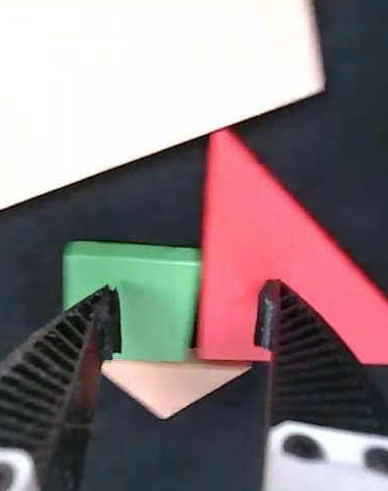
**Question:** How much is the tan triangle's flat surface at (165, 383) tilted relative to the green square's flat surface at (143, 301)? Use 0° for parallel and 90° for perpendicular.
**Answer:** 3°

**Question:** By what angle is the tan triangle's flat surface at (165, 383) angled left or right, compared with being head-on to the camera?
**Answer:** 3° right

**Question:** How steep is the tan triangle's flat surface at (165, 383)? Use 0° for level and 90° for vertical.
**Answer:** 1°

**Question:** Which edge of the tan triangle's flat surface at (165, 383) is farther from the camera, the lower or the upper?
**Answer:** lower

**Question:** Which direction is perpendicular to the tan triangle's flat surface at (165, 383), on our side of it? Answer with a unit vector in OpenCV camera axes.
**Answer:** (0.09, 0.47, -0.88)

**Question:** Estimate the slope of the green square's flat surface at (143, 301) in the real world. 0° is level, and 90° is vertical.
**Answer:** 3°

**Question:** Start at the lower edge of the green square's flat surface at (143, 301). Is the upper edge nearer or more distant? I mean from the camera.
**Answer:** nearer

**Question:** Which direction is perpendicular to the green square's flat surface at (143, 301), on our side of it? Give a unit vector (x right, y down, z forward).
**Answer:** (0.07, 0.43, -0.90)

